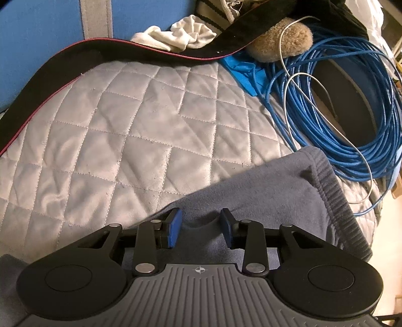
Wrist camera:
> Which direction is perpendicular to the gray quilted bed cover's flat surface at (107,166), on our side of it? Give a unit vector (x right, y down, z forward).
x=0.27, y=-0.33, z=-0.91
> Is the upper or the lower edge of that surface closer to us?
the lower edge
